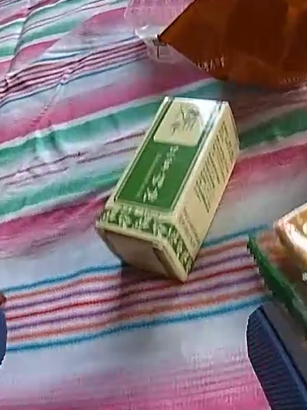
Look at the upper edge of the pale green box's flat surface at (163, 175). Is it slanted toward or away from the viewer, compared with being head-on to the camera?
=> Away from the viewer
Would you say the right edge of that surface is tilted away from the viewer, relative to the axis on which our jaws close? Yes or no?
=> No
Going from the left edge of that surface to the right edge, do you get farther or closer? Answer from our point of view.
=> Closer
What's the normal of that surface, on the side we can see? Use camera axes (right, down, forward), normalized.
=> (-0.30, -0.55, -0.78)
